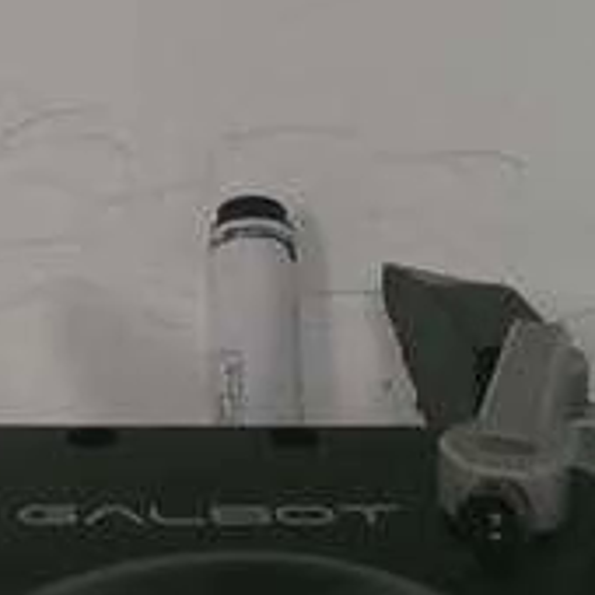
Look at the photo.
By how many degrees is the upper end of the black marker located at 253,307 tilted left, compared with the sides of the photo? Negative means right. 3
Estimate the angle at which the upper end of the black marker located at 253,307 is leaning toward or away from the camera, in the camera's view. away from the camera by 16 degrees
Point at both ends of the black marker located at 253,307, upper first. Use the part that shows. 246,194 and 261,425
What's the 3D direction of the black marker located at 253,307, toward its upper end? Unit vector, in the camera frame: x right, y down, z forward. x=-0.06, y=-0.96, z=0.28
